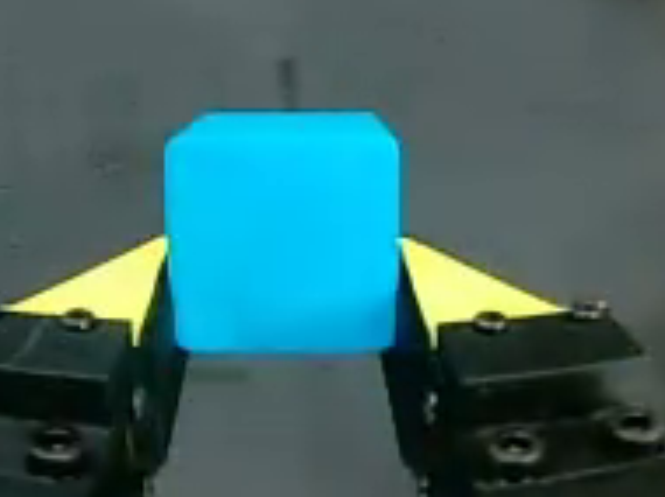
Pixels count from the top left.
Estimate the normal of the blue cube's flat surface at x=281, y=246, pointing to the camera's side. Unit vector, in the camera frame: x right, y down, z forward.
x=0.05, y=0.32, z=-0.95
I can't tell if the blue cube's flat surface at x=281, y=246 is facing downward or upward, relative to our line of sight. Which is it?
Downward
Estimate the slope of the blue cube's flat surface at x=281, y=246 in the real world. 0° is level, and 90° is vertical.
10°
